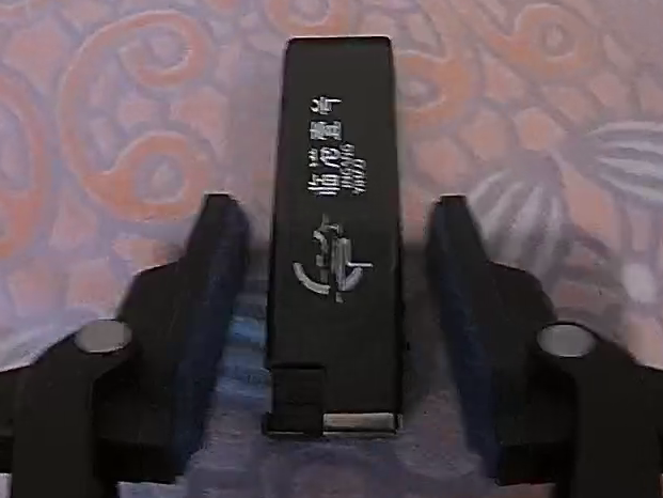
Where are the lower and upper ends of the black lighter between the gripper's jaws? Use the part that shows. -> (336, 437) and (340, 37)
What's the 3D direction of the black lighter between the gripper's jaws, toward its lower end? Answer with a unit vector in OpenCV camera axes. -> [-0.01, 0.94, -0.35]
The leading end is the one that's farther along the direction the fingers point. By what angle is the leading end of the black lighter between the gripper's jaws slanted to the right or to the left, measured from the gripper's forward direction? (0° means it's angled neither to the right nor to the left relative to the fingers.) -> right by 1 deg
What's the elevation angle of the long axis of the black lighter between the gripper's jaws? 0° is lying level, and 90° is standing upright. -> 0 deg
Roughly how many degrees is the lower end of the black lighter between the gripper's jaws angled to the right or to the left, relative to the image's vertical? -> left by 1 deg
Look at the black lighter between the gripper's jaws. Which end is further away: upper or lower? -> upper
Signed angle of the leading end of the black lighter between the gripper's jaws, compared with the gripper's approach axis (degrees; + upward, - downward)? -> 37
